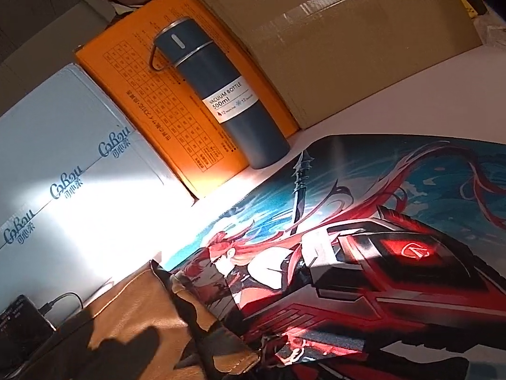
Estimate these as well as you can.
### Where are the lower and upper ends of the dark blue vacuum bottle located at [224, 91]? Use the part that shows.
[272, 163] and [169, 25]

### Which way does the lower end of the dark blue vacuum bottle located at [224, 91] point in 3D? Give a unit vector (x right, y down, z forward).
[0.50, 0.80, 0.33]

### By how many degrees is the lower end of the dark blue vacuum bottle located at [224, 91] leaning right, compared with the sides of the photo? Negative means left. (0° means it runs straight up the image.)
37

